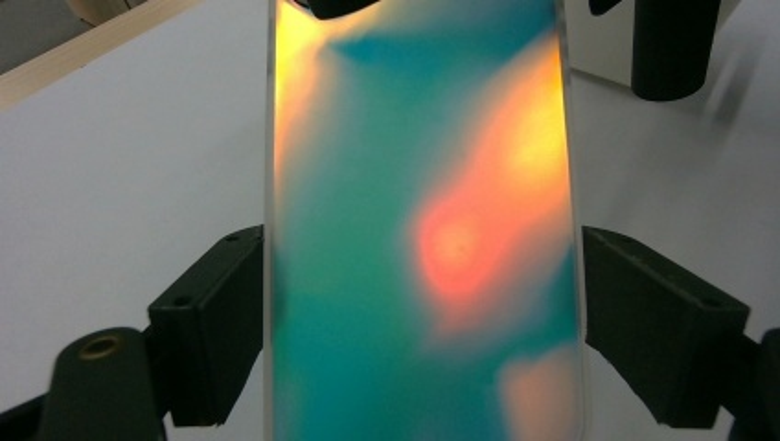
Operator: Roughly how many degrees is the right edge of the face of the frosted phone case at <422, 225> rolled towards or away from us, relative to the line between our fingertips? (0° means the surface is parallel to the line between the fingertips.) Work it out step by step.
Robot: Normal (right, down, forward): [0.05, -0.06, -1.00]
Line between the fingertips: [1.00, 0.00, 0.00]
Result: 3° away from us
